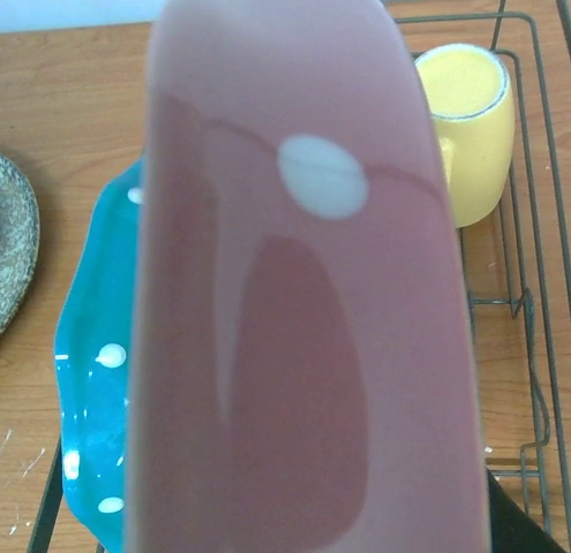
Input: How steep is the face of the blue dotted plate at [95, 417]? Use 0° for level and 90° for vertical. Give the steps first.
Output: Normal (right, down, forward): x=0.01, y=-0.10, z=-0.99
Up: x=-0.26, y=-0.39, z=-0.88
Result: 24 deg
